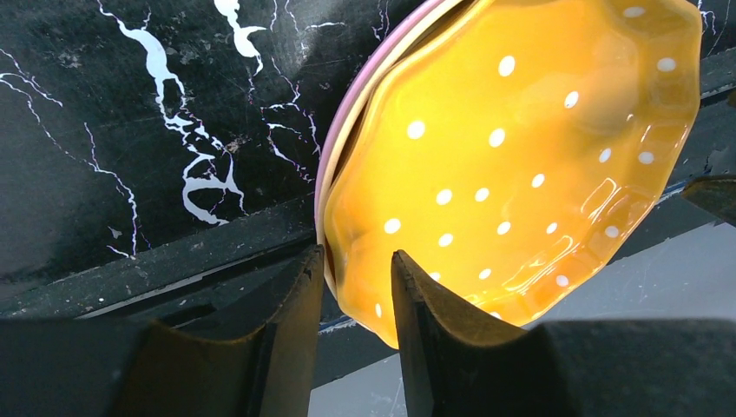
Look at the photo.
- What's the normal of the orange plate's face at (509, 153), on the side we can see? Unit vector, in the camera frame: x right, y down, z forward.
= x=0.37, y=0.50, z=-0.78
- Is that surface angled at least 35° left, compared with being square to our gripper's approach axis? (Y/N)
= N
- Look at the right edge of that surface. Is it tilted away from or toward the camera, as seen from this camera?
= Away.
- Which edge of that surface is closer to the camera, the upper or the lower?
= Upper.
